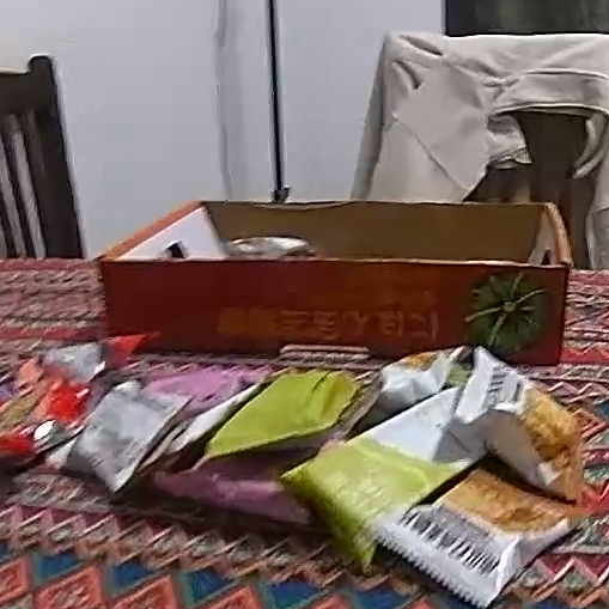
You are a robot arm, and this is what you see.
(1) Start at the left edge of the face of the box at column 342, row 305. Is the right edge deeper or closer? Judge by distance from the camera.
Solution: closer
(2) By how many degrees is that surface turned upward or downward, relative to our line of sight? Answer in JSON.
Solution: {"direction": "down", "degrees": 21}
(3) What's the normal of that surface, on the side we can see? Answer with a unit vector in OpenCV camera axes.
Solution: x=-0.21, y=0.36, z=-0.91
